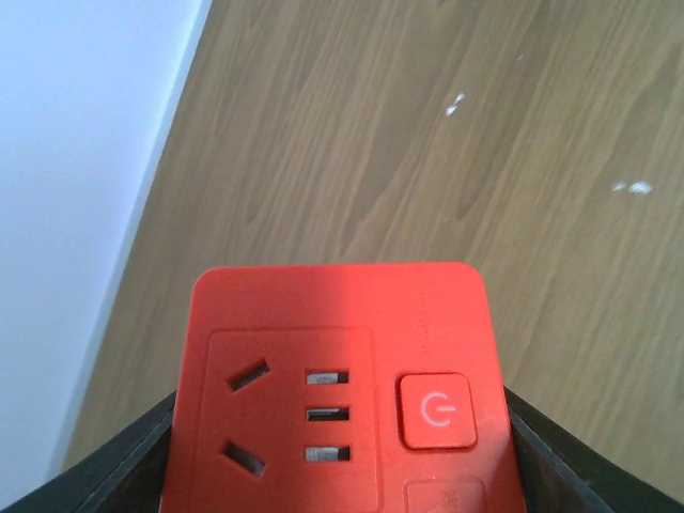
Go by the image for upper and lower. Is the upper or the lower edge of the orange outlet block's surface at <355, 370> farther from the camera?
the upper edge
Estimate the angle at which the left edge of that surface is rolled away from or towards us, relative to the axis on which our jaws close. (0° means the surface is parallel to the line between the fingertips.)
0°
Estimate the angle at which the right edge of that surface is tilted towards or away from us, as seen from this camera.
2° away from us
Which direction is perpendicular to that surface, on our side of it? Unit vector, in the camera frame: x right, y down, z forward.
x=0.00, y=-0.40, z=-0.92
